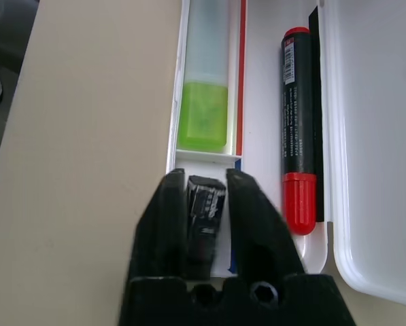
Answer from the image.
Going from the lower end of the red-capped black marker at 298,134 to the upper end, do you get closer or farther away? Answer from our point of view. Farther away.
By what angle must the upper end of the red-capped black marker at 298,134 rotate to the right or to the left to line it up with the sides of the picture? Turn it right by 2°.
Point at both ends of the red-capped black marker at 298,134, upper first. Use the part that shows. 294,27 and 300,234
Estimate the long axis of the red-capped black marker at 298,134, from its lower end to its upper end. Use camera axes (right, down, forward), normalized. (0.05, -0.98, 0.20)
